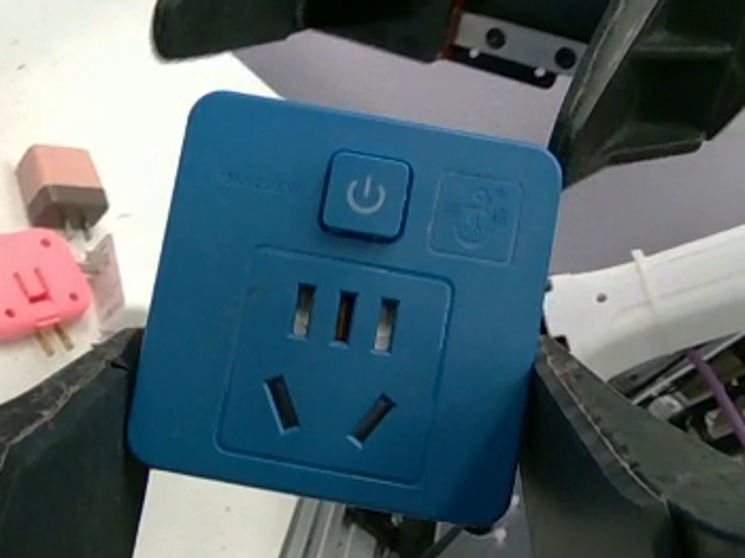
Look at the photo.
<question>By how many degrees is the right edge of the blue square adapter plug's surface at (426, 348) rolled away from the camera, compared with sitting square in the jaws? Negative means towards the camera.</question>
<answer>1</answer>
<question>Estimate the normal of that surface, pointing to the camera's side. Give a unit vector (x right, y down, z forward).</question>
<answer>(0.01, -0.08, -1.00)</answer>
